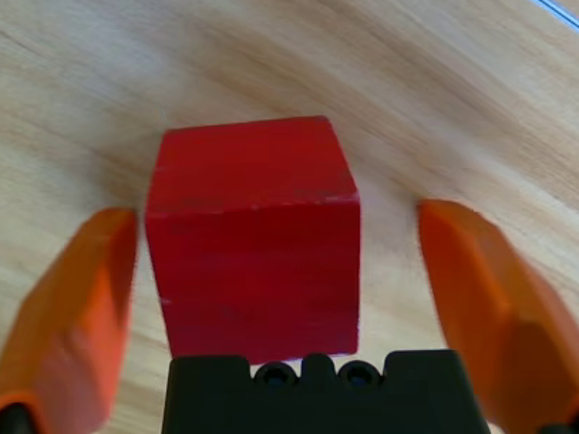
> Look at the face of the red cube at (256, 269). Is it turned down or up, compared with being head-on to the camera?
down
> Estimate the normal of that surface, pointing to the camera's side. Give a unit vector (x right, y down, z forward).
(0.12, 0.50, -0.86)
